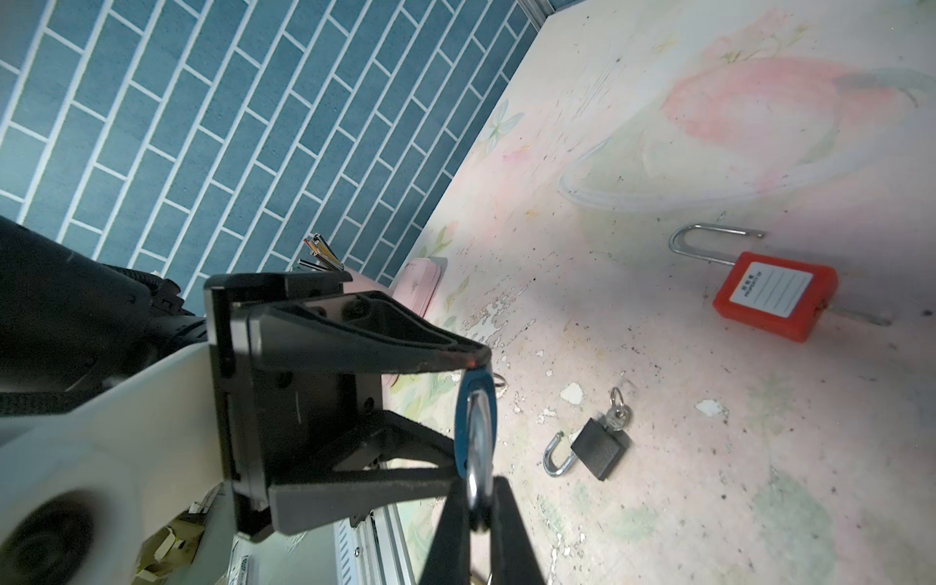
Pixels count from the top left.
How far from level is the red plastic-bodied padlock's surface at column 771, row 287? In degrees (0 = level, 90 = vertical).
1 degree
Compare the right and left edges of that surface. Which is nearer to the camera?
the right edge
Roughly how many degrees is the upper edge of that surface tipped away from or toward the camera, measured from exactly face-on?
26 degrees away from the camera
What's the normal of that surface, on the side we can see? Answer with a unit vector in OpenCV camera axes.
x=-0.74, y=-0.41, z=-0.53
